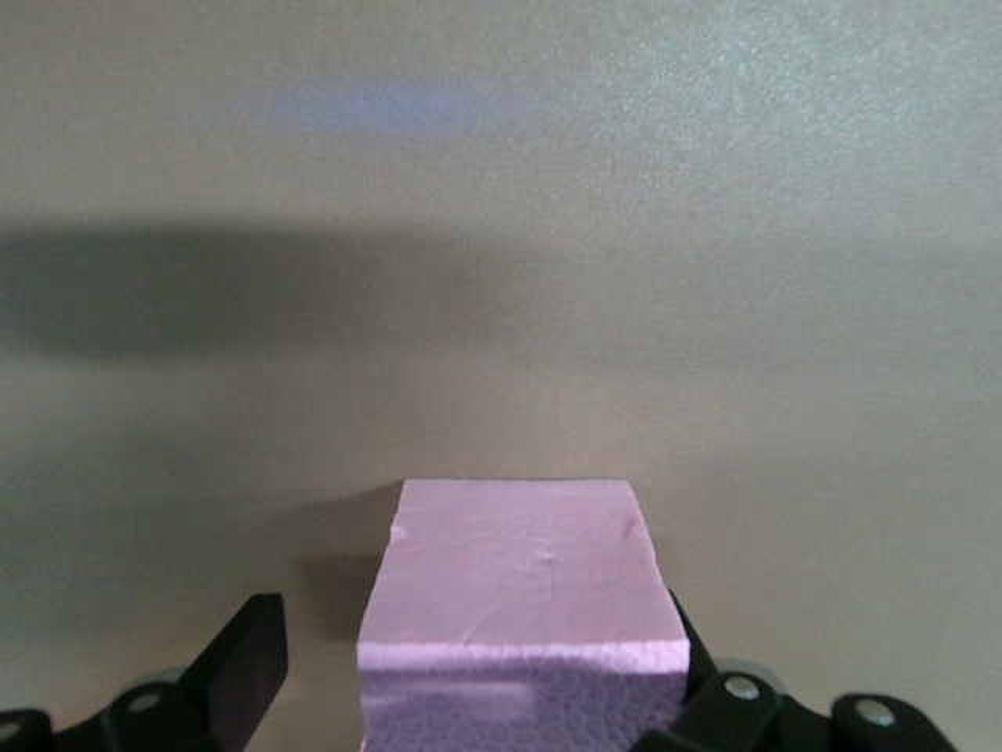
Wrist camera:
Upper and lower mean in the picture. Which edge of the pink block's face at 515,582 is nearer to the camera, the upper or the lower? lower
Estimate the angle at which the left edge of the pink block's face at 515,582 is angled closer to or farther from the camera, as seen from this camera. closer by 2 deg
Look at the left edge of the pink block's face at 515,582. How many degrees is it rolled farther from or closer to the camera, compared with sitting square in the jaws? closer by 1 deg
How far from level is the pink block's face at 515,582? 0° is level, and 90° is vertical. 86 deg
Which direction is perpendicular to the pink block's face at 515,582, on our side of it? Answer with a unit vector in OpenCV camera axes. [0.01, -0.93, -0.38]
